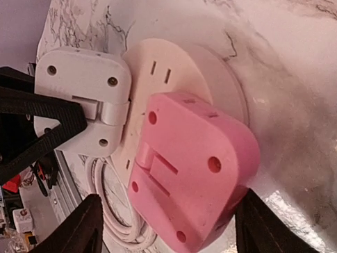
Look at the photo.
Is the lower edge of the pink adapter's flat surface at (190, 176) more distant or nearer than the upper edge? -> more distant
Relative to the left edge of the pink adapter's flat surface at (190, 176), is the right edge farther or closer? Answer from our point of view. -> closer
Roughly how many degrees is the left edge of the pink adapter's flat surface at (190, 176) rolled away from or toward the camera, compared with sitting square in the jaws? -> 49° away
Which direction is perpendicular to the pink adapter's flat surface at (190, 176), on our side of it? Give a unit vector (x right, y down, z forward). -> (-0.75, 0.11, -0.66)
